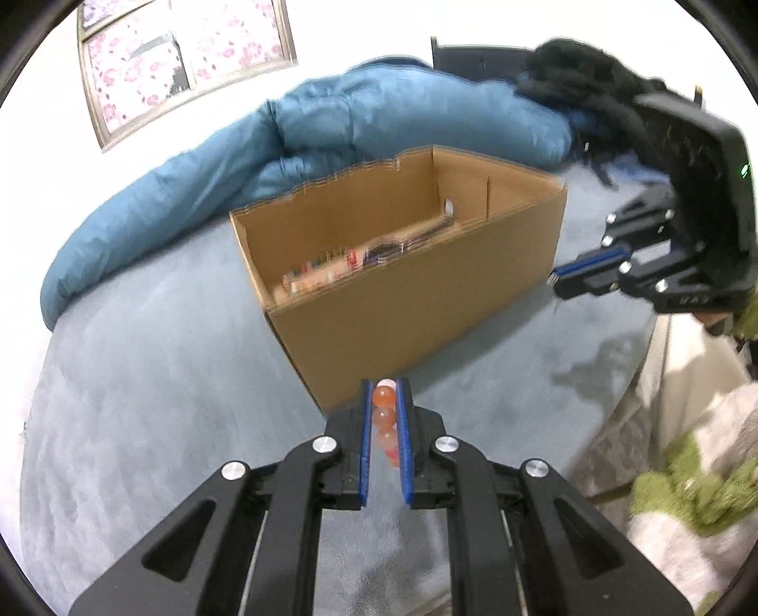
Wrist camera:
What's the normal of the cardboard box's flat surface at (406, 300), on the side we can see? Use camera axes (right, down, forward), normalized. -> [0.49, 0.51, -0.70]
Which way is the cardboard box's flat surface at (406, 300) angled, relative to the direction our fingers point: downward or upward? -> Downward
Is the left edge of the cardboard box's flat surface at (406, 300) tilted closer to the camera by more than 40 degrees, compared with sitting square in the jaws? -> Nope
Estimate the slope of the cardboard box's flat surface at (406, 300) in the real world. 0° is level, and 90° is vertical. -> 89 degrees
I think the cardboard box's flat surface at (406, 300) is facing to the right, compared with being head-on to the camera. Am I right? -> Yep
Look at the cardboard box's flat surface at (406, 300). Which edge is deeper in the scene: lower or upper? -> The lower edge
